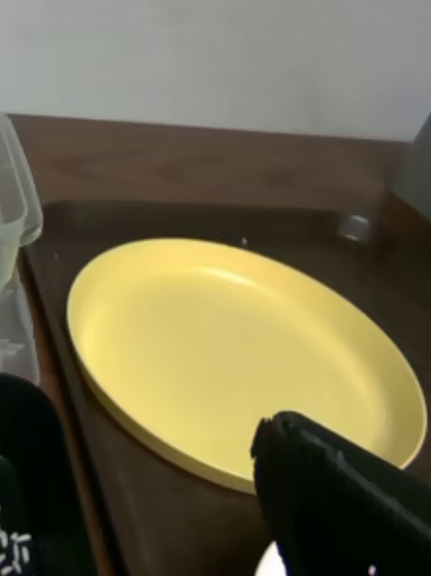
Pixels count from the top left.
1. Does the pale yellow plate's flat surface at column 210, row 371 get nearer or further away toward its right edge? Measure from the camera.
Further away.
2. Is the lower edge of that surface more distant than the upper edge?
No.
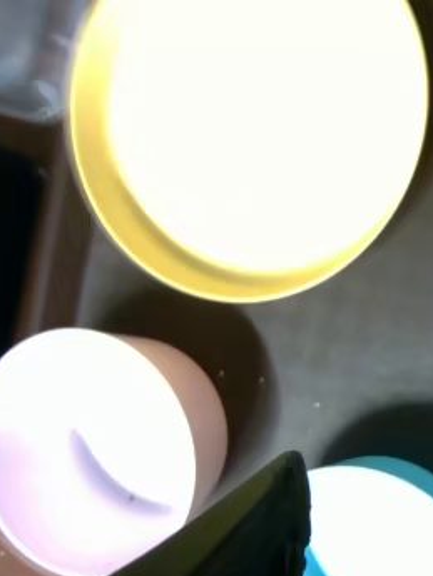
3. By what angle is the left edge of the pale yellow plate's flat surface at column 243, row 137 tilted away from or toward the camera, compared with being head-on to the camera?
30 deg away.
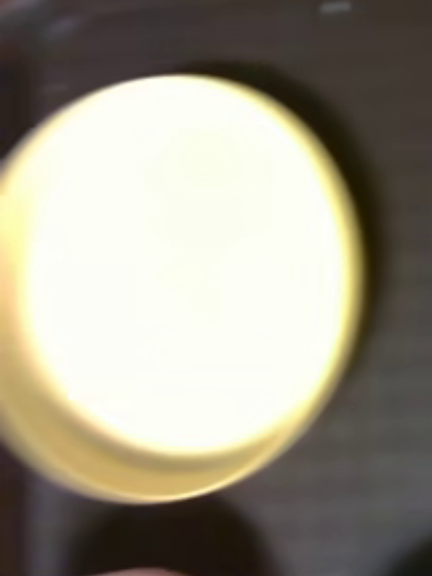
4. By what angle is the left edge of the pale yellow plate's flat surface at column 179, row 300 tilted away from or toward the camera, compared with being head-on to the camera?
41 deg away.
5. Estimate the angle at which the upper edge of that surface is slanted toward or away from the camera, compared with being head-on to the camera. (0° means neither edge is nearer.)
1 deg toward.
